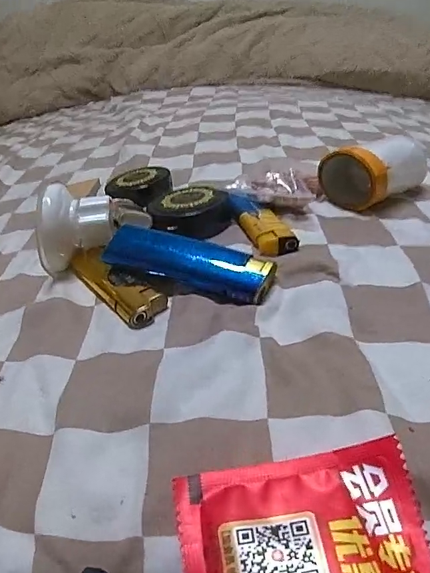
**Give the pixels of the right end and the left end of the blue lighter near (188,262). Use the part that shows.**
(270,288) and (106,240)

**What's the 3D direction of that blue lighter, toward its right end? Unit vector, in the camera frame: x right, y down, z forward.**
(0.88, 0.31, -0.35)

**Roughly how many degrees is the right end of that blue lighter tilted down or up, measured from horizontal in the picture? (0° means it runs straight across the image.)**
down by 16 deg

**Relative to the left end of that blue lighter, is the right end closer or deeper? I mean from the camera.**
closer

